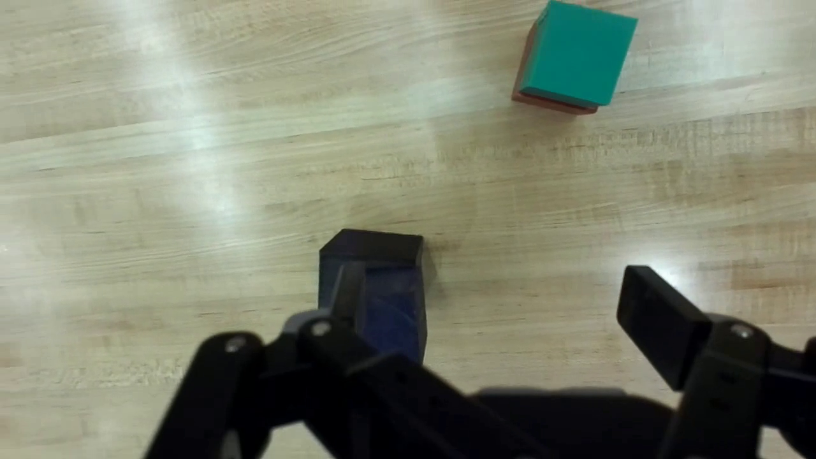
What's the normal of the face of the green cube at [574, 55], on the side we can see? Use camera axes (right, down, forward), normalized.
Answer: x=-0.20, y=0.31, z=-0.93
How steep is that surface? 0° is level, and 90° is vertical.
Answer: 7 degrees
